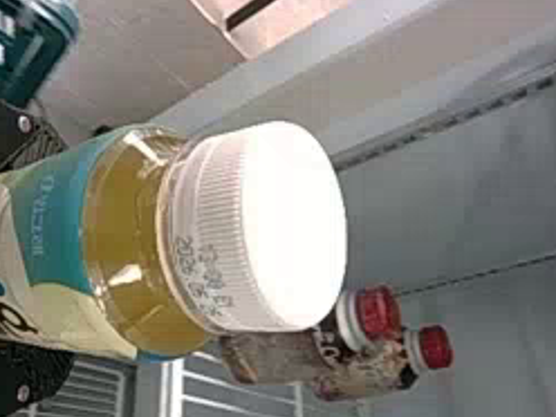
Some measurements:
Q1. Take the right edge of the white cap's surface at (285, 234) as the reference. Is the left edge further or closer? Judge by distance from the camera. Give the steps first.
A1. Normal (right, down, forward): [0.78, -0.16, -0.61]
Result: closer

